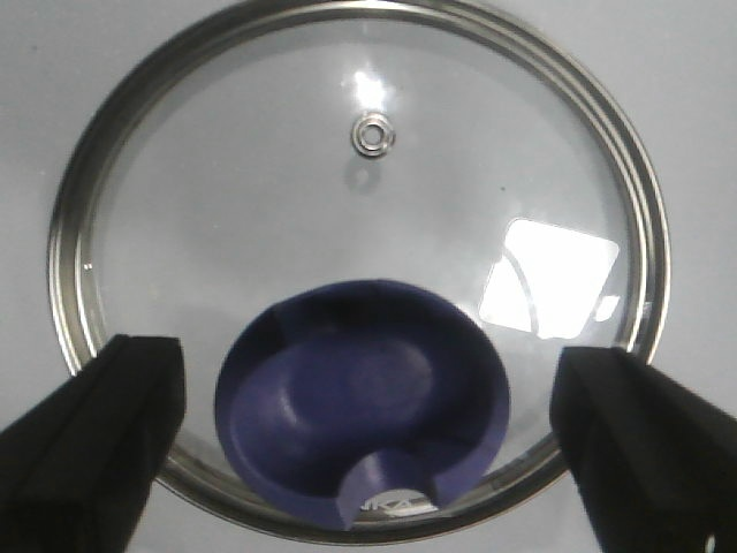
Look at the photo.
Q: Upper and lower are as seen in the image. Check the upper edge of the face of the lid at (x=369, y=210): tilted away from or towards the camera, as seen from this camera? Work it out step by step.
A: Normal (right, down, forward): (0.02, 0.37, -0.93)
Result: towards the camera
